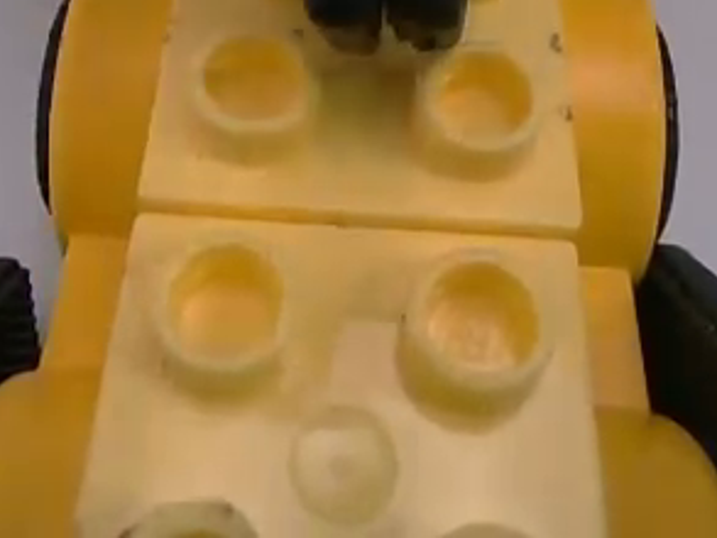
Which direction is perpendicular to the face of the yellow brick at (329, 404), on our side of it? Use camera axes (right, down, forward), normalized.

x=0.07, y=-0.36, z=-0.93

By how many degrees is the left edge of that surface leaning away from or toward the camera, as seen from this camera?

toward by 2°

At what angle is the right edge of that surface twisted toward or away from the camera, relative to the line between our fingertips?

away by 2°

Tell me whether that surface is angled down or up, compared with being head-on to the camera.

up

